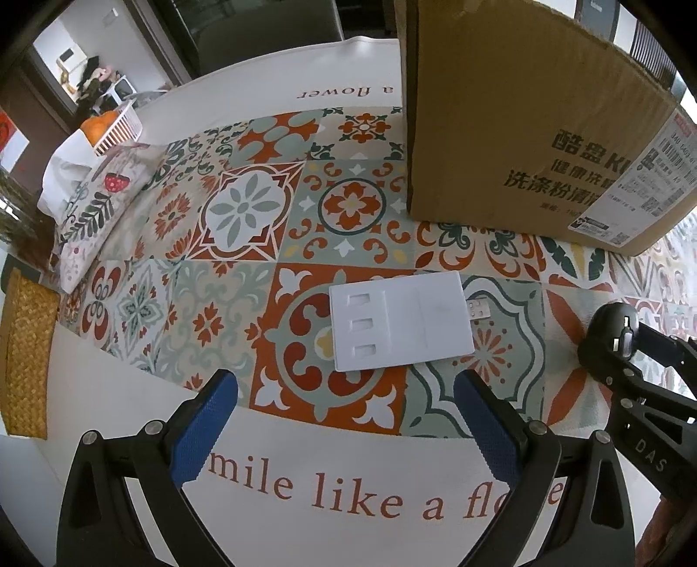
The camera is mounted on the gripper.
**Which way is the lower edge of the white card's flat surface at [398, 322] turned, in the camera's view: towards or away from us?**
towards us

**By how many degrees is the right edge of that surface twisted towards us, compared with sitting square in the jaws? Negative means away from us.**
8

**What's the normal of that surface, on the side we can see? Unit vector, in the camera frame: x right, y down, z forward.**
x=-0.12, y=-0.34, z=-0.93

